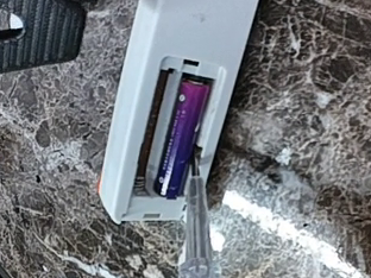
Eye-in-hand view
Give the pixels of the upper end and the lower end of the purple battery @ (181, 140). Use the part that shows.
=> (197, 82) and (165, 198)
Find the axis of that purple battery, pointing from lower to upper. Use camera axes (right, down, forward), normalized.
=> (0.25, -0.92, -0.29)
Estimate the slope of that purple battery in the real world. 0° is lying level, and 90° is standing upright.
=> 1°
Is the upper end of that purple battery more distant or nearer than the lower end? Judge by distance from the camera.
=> nearer
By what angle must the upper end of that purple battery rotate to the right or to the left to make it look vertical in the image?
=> turn it 15° to the left
